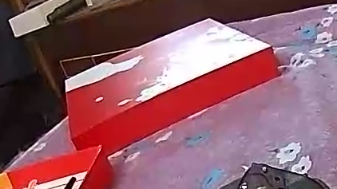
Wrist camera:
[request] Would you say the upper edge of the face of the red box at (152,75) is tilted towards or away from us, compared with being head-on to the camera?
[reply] Away from us
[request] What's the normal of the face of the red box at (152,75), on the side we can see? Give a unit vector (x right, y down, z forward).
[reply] x=-0.34, y=-0.87, z=-0.35
